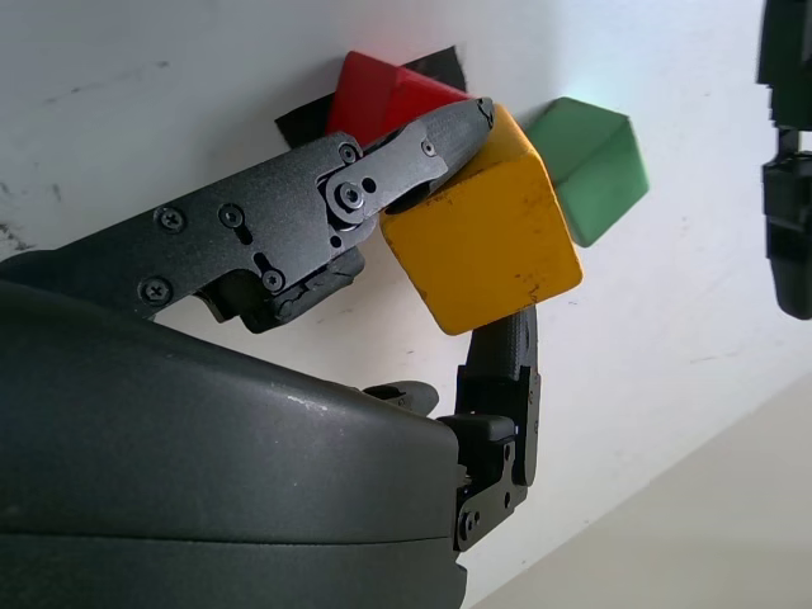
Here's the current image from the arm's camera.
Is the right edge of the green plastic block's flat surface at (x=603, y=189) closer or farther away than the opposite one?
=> farther away
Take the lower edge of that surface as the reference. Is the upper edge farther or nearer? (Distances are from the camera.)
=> nearer
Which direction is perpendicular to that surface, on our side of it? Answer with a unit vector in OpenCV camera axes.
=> x=0.38, y=0.47, z=-0.80
